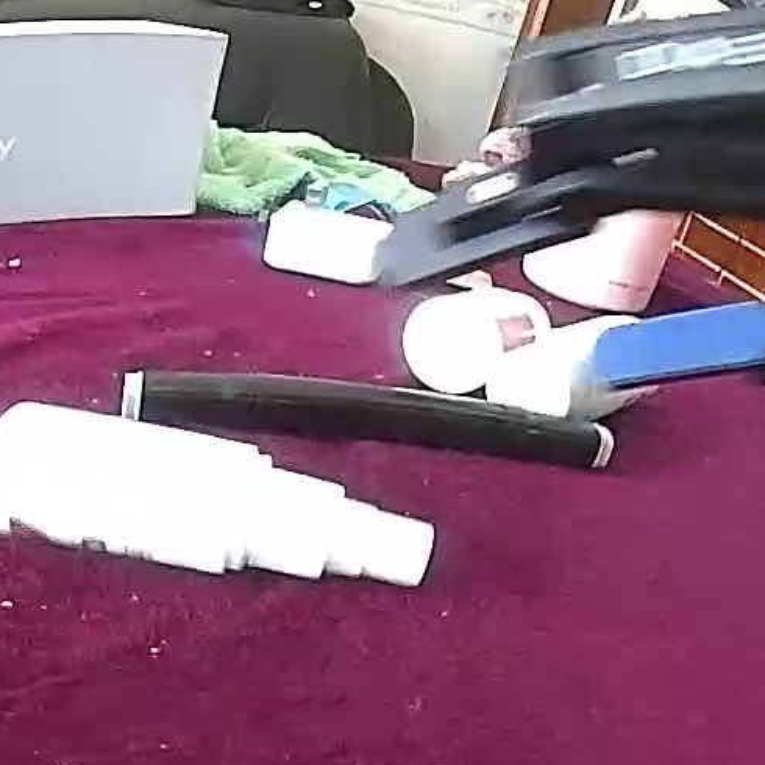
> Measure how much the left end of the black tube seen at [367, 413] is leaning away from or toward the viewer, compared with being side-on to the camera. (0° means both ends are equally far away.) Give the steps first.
Ends: left [120, 396]; right [611, 451]
Axis, right to left (right, down, forward): [-0.97, -0.13, -0.22]
Result: Toward by 13 degrees
